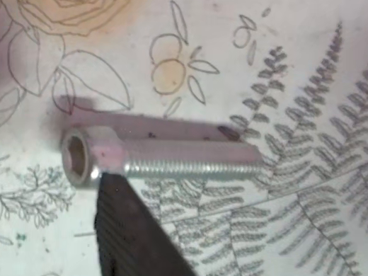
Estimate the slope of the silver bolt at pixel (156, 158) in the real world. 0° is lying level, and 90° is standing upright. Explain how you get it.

Ends: right (263, 163); left (61, 153)
Axis, left to right (right, down, forward): [0.64, 0.00, 0.77]
Up: [0.55, 0.51, -0.67]
Result: 10 degrees

